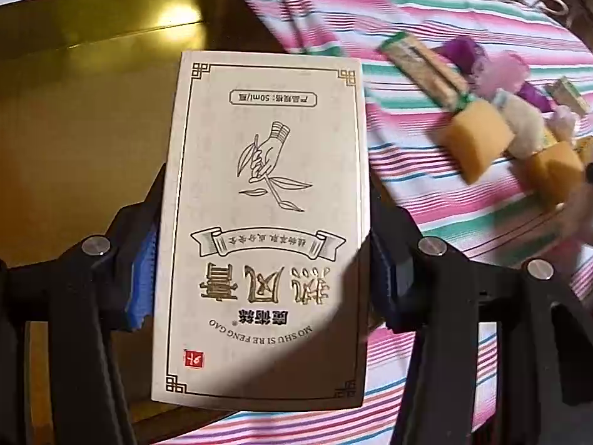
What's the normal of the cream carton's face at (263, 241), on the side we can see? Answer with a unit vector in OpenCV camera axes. x=0.11, y=-0.15, z=-0.98
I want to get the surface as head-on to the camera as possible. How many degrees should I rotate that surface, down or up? Turn it 6 degrees down.
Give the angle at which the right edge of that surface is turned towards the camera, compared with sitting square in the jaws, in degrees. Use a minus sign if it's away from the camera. -1
